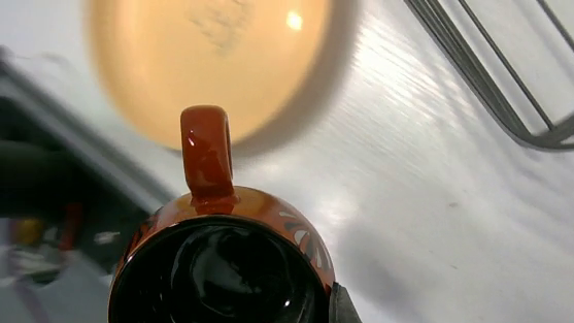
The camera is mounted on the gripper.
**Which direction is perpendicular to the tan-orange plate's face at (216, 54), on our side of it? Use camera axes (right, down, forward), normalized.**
[-0.43, -0.11, -0.90]

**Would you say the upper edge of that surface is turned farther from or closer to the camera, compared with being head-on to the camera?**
Farther

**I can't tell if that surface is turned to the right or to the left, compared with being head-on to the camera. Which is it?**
Left

